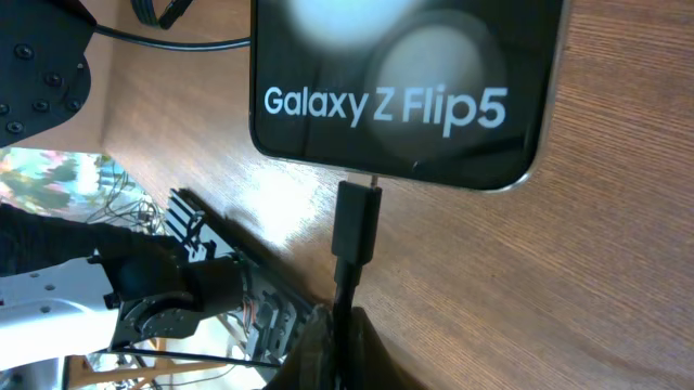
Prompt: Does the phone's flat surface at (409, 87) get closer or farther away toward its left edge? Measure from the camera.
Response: Farther away

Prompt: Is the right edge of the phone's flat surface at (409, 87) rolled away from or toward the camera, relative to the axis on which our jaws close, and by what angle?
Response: 29 degrees toward the camera

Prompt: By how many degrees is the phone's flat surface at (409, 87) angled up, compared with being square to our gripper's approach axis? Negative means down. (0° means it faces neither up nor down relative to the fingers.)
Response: 15

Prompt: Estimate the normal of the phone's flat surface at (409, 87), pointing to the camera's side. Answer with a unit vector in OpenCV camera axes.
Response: (-0.49, 0.14, -0.86)

